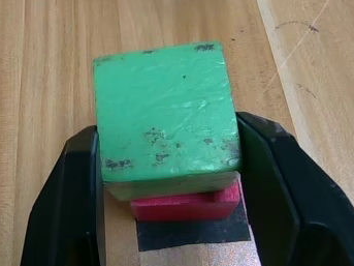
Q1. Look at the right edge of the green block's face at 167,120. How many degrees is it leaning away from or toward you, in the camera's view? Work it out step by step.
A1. Normal (right, down, forward): x=0.04, y=-0.26, z=-0.96
Result: 1 degree away

